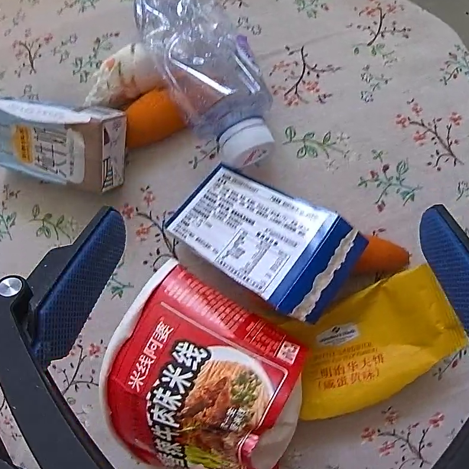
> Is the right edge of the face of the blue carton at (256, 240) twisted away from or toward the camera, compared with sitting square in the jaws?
toward
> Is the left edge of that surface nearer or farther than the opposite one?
farther
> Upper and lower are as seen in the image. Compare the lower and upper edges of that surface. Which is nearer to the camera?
lower
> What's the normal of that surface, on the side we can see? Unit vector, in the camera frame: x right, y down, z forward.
[-0.36, -0.49, -0.80]
